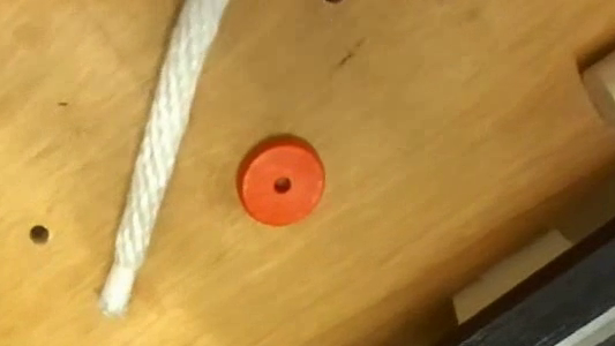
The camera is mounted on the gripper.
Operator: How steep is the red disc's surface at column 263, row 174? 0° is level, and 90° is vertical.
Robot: 3°
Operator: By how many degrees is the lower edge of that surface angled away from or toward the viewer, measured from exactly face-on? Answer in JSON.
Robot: {"direction": "away", "degrees": 16}
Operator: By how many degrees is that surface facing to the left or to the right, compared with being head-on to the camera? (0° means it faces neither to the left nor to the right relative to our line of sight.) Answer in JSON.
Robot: {"direction": "right", "degrees": 5}
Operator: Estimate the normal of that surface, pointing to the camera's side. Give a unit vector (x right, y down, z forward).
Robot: [0.13, 0.27, -0.95]
